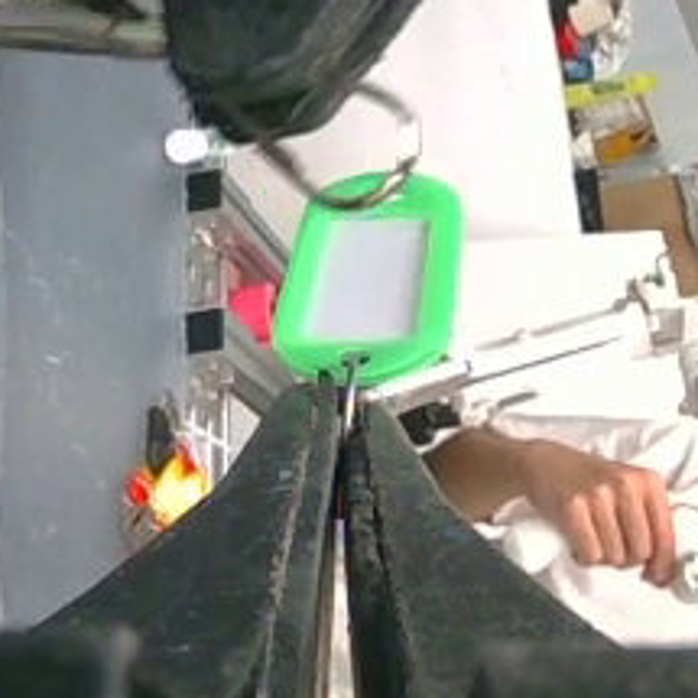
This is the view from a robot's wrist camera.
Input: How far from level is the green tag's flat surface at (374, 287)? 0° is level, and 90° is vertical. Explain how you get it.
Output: Normal (right, down, forward): [-0.01, -0.72, -0.69]
Up: [0.95, -0.15, -0.26]
Result: 74 degrees
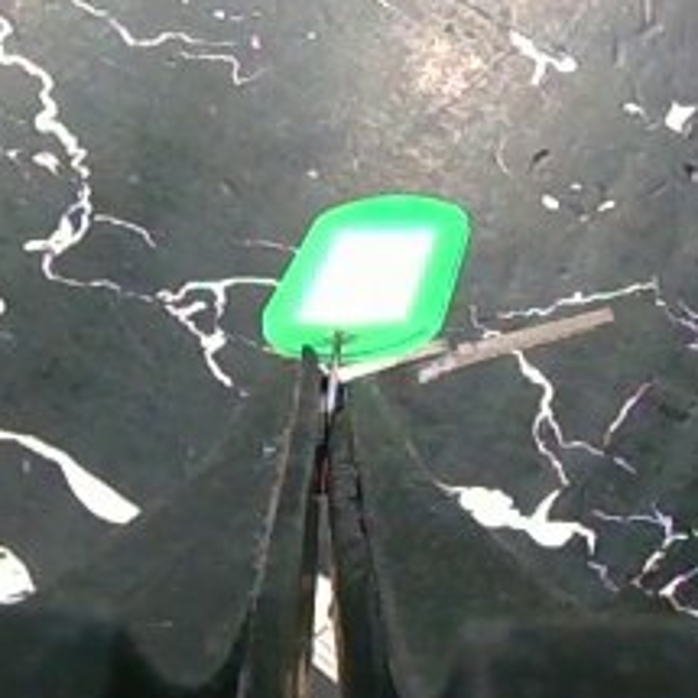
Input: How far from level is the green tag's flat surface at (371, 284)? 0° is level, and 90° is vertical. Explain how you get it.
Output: Normal (right, down, forward): [0.00, -0.63, -0.78]
Up: [0.18, 0.28, -0.94]
Result: 56 degrees
